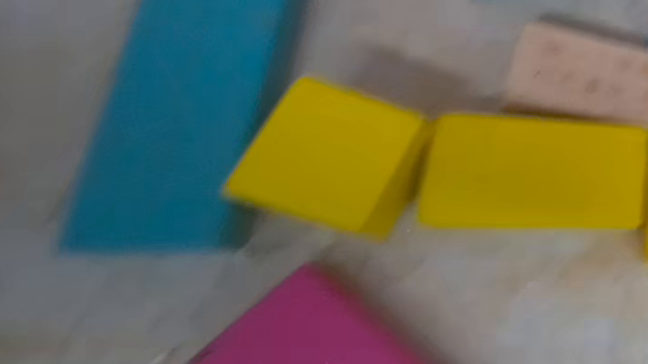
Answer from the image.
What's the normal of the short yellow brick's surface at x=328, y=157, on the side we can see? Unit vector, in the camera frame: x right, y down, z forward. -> [-0.22, -0.18, -0.96]
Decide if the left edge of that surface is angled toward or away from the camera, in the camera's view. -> Away from the camera.
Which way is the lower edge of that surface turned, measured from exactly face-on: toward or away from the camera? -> Toward the camera.
